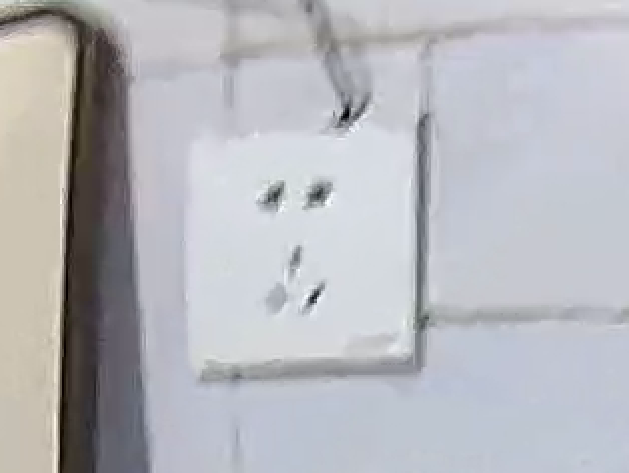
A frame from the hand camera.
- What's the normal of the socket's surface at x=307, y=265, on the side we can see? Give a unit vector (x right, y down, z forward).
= x=-0.40, y=-0.07, z=-0.91
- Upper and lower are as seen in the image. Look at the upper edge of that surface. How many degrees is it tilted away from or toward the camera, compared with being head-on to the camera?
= away from the camera by 3°
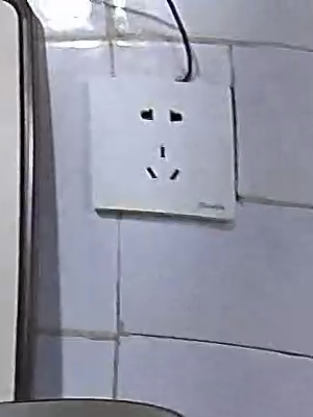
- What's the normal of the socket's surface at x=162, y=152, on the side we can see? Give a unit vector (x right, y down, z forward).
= x=-0.07, y=-0.20, z=-0.98
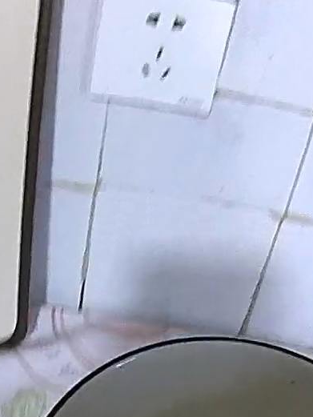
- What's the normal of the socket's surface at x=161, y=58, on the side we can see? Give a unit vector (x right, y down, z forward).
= x=0.06, y=0.46, z=-0.89
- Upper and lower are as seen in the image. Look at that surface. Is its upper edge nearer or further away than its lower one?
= nearer
